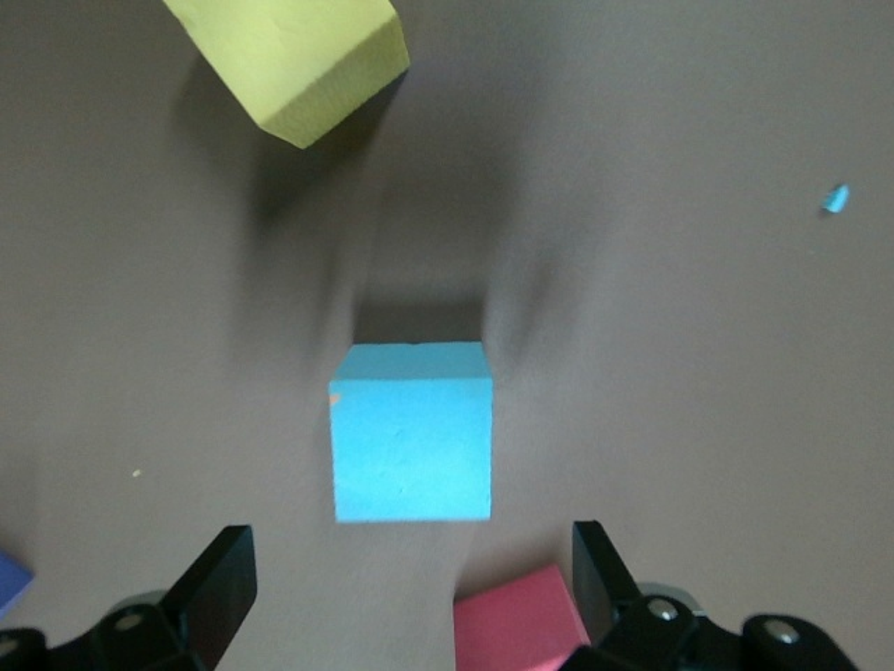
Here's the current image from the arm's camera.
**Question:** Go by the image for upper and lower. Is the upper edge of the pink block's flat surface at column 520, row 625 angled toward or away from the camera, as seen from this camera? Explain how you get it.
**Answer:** Normal (right, down, forward): [-0.40, -0.88, -0.24]
Result: Away

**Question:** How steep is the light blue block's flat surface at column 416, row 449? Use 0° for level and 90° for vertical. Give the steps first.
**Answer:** Normal (right, down, forward): [0.02, 0.20, -0.98]
Up: [0.01, 0.21, -0.98]
Result: 1°

